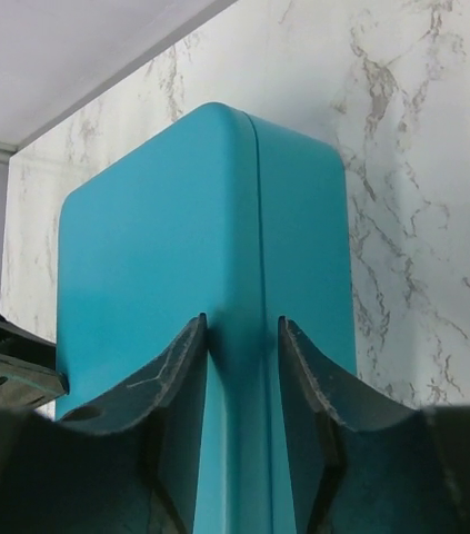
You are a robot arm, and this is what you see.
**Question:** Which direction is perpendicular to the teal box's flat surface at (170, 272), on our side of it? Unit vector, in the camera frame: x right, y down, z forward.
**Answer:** (-0.75, -0.05, -0.66)

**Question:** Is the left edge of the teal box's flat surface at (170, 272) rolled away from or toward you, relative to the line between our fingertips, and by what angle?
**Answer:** Away from me by 47°

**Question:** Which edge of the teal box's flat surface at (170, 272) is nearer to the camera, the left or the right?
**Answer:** The right edge

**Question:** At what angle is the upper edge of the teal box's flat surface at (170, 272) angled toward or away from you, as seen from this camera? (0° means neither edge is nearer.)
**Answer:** Away from me by 5°

